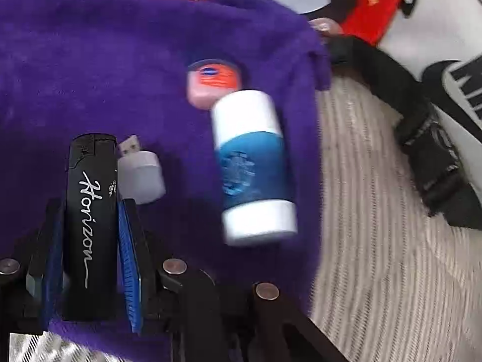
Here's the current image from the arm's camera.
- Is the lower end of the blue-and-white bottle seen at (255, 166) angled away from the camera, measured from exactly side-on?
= no
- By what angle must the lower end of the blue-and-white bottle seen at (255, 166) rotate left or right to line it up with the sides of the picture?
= turn it 7 deg left
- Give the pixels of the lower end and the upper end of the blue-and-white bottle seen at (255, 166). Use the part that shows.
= (262, 244) and (242, 88)
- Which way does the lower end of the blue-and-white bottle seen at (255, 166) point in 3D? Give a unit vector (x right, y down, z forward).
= (0.10, 0.93, -0.36)
